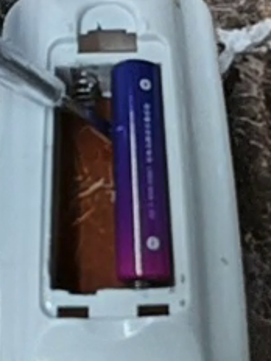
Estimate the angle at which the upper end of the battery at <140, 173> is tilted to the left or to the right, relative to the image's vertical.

2 degrees left

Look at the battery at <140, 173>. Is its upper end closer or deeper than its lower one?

deeper

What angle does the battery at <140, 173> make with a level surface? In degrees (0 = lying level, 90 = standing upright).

11 degrees

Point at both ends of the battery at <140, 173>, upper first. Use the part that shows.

<135, 59> and <143, 286>

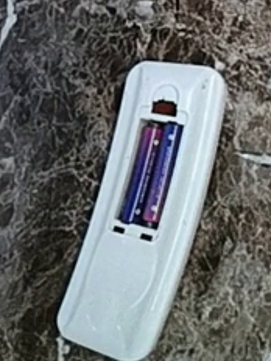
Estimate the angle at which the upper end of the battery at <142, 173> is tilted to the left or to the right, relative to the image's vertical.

14 degrees right

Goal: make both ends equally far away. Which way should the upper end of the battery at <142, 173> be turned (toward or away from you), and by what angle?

turn it 2 degrees toward me

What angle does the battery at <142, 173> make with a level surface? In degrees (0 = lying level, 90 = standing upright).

0 degrees

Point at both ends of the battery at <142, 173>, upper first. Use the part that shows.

<153, 122> and <128, 224>

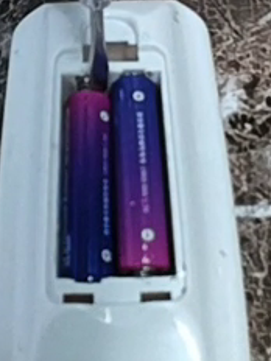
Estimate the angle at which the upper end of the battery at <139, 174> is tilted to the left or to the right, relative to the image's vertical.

4 degrees left

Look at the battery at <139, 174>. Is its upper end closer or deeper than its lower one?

deeper

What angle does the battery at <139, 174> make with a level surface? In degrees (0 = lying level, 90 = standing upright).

8 degrees

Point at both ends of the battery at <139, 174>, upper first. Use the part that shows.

<132, 72> and <146, 275>

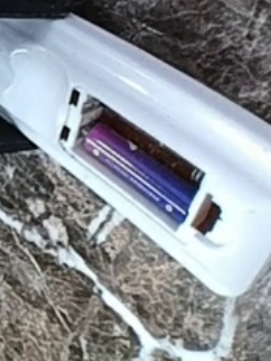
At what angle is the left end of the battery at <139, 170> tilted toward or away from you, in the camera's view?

24 degrees away

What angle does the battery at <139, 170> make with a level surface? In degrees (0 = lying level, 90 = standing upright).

4 degrees

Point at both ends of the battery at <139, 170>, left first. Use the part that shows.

<87, 132> and <191, 209>

